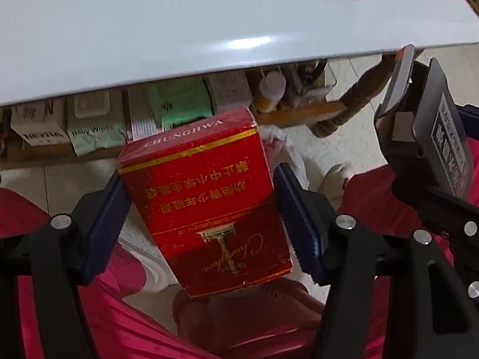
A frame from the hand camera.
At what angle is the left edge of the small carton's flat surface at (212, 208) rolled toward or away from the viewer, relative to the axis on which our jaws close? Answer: 2 deg toward the viewer
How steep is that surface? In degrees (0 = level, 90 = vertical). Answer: 39 deg
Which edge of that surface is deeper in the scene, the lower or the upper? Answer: the lower edge
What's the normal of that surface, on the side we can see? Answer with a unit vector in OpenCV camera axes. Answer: (0.17, 0.49, -0.86)
